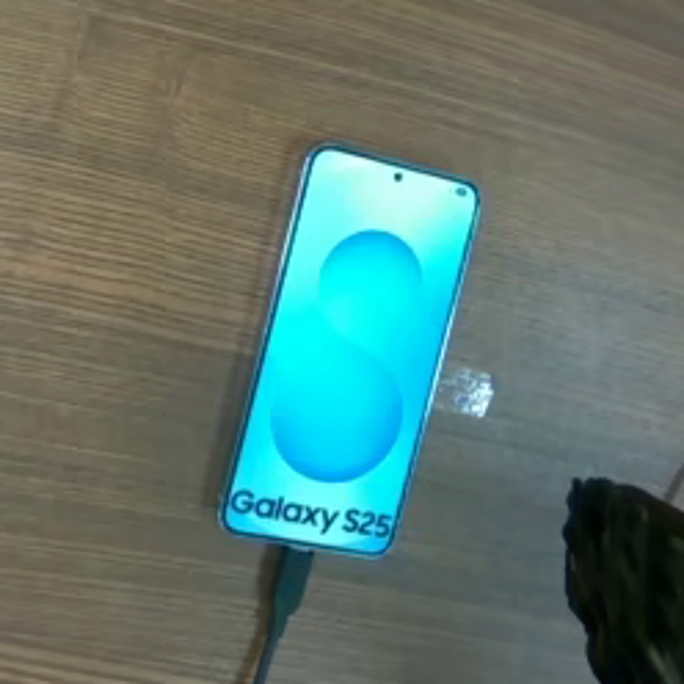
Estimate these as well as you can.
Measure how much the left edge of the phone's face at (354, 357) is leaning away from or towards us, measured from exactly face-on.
Towards by 21 deg.
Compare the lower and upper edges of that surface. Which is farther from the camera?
Lower.
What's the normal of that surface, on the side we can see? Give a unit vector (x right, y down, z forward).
x=0.33, y=0.20, z=-0.92
